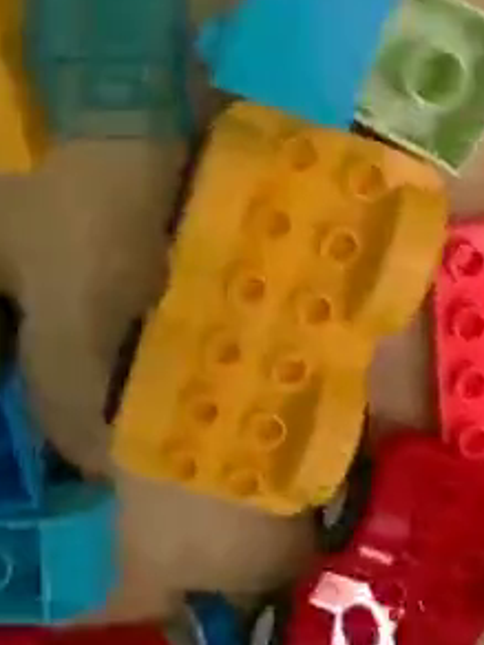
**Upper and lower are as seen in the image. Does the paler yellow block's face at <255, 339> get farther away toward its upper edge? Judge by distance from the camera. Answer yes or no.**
No

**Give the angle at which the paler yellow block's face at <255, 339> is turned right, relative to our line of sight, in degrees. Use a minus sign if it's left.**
4

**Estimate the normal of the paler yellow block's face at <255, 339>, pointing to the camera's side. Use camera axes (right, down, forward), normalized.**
[0.05, 0.31, -0.95]

